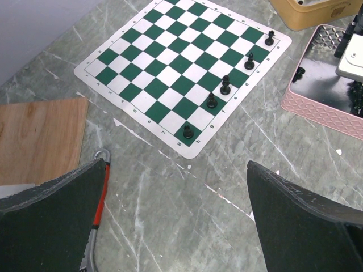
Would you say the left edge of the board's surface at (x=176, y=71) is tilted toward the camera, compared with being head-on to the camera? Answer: No
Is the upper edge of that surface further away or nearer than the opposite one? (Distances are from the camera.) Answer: Further away
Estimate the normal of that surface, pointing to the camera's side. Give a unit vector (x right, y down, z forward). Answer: (-0.12, -0.42, -0.90)
